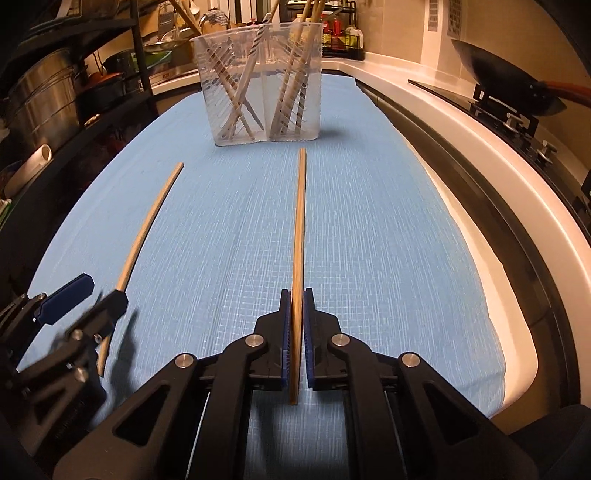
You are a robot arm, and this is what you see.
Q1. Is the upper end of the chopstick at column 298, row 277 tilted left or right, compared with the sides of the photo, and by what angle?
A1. 2° right

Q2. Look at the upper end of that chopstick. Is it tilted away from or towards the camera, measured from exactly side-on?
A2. Away

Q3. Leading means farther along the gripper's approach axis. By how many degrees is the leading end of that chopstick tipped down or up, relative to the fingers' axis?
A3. 34° up

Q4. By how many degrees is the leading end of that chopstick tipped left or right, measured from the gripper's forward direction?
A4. 3° right

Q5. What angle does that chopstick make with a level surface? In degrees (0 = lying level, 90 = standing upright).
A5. 1°

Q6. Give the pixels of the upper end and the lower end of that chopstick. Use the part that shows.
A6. column 302, row 148 and column 293, row 404

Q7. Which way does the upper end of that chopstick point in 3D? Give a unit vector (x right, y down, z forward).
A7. (0.04, -0.75, 0.66)

